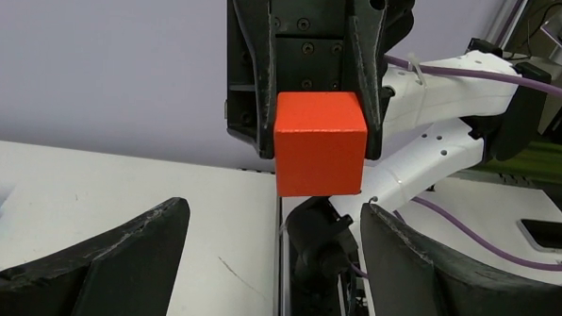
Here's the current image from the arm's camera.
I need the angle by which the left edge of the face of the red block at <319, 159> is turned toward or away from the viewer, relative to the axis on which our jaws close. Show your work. Normal (right, down, forward): x=-0.01, y=0.53, z=-0.84
Line between the fingertips: x=1.00, y=0.01, z=-0.02
Result: 0 deg
